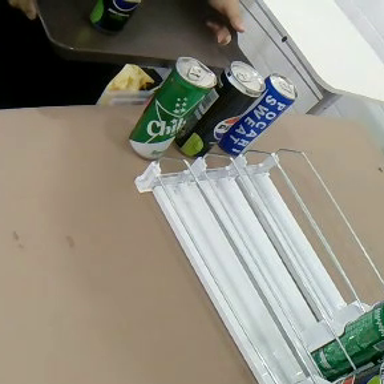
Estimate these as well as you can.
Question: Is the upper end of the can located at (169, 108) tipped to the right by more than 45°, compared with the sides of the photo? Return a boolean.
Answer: False

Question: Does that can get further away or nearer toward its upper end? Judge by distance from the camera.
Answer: Nearer

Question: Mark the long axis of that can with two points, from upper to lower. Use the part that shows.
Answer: (202, 63) and (139, 154)

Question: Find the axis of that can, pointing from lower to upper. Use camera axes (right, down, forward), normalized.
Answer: x=0.48, y=-0.60, z=-0.64

